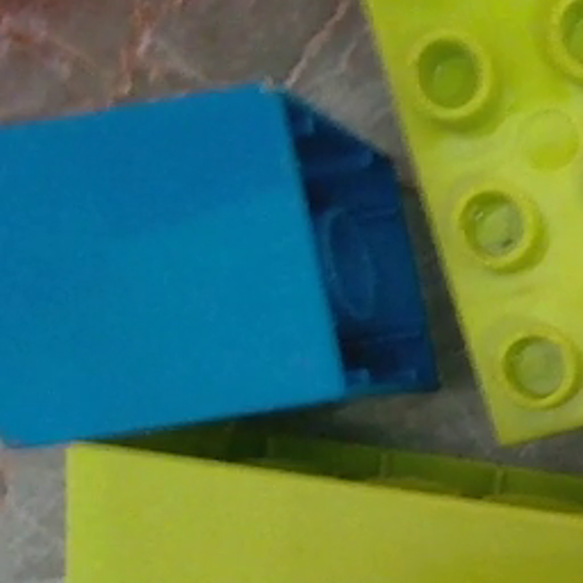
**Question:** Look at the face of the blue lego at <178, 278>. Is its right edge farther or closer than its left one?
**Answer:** closer

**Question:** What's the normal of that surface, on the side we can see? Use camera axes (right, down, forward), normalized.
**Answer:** [-0.43, -0.03, -0.90]

